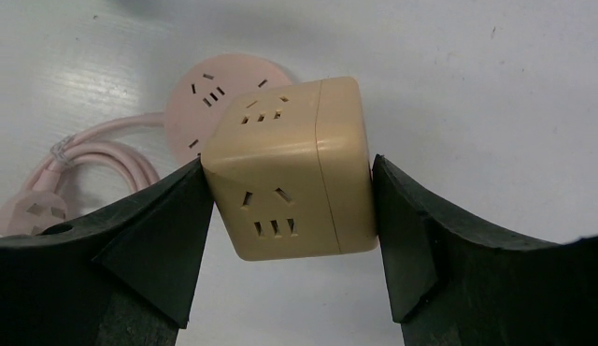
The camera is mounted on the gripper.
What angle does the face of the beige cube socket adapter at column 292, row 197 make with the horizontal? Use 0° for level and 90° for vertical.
37°.
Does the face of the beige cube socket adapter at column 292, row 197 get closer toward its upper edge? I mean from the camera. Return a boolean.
True
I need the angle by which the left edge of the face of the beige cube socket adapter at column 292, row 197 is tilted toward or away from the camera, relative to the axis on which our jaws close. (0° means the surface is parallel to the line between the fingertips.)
3° away from the camera.
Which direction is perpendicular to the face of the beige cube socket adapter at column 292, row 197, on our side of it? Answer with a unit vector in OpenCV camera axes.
x=-0.08, y=0.56, z=-0.82
